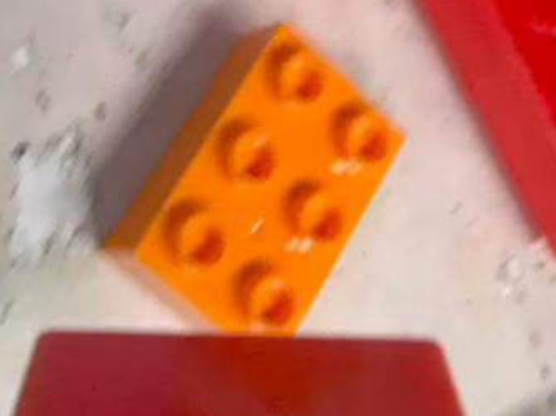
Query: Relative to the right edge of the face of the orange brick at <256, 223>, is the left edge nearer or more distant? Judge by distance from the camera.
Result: nearer
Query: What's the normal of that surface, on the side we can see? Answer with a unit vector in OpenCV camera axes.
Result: [0.46, -0.02, -0.89]
